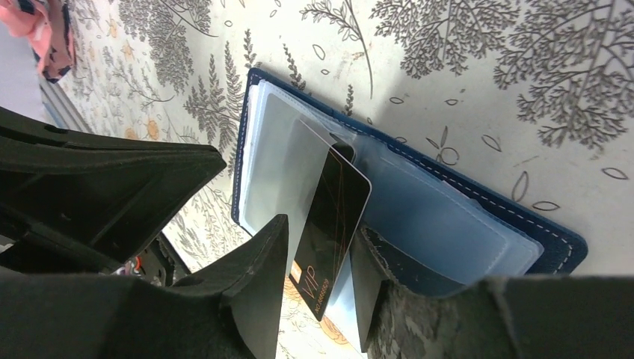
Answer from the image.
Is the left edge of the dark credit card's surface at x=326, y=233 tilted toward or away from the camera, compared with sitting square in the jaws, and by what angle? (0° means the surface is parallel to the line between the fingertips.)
Away by 50 deg
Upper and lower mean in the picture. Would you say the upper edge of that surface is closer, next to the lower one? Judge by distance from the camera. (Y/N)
Y
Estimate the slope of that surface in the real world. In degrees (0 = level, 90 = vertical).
12 deg
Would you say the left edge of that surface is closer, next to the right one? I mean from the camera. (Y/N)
N
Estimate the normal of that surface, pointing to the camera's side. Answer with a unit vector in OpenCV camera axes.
x=-0.77, y=0.12, z=-0.62
